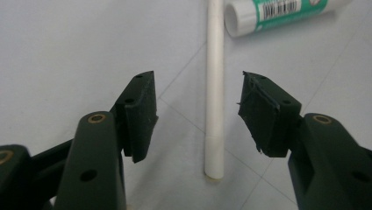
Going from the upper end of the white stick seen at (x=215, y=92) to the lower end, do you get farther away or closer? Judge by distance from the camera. closer
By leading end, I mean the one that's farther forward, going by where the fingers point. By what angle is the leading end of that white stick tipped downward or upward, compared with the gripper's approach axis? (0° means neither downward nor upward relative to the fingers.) upward by 59 deg
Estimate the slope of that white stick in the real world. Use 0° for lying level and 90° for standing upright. 3 deg
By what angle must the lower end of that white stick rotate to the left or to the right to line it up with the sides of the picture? 0 deg
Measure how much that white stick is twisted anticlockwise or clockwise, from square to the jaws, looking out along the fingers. clockwise by 3 deg
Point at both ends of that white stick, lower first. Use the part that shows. (x=214, y=178) and (x=215, y=0)
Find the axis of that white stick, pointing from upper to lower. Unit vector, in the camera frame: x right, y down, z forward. [-0.04, 0.97, -0.24]
